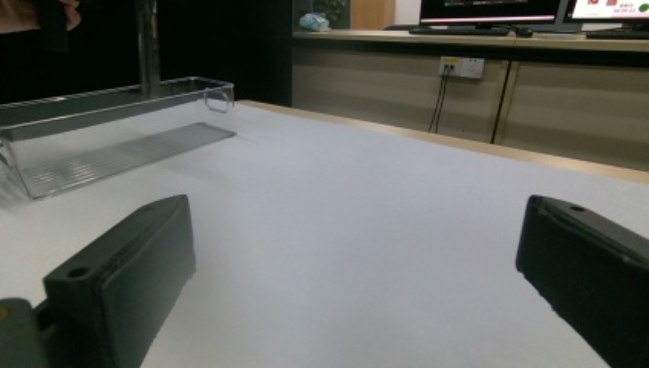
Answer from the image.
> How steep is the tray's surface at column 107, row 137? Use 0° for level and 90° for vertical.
89 deg
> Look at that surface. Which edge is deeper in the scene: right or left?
the right edge
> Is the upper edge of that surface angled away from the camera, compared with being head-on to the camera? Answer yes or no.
no
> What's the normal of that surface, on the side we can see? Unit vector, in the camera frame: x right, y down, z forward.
(0.80, 0.28, -0.53)
